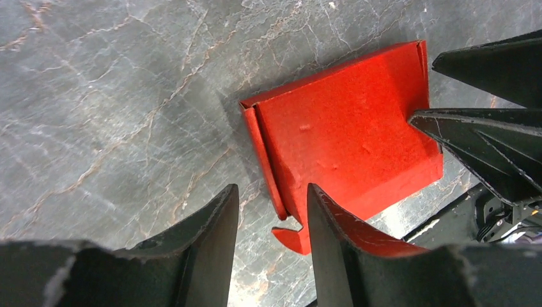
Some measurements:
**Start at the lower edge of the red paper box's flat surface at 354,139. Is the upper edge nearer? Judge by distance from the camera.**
Yes

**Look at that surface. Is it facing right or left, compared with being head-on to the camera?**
Right

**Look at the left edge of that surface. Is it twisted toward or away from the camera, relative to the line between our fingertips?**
Toward

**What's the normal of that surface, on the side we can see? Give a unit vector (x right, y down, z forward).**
[0.32, 0.17, -0.93]

